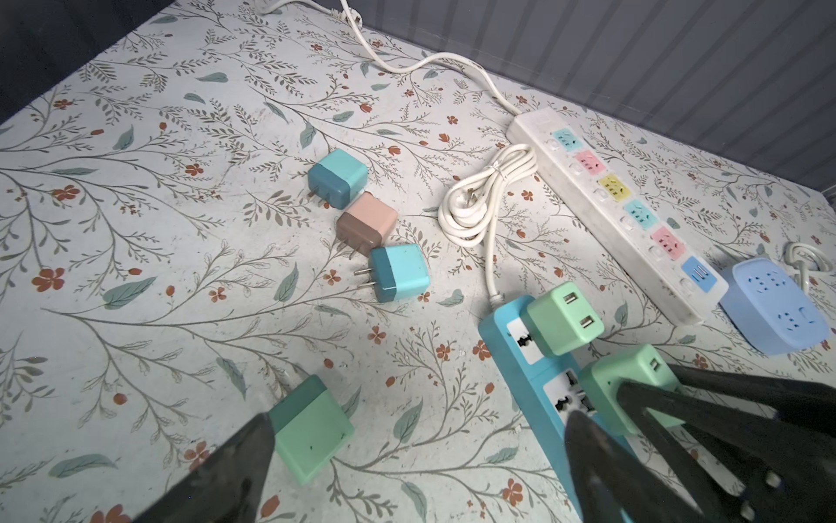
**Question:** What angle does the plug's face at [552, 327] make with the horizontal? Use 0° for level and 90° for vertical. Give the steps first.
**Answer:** Normal (right, down, forward): [-0.86, 0.32, -0.40]
Up: [0.22, -0.49, -0.85]
Result: 90°

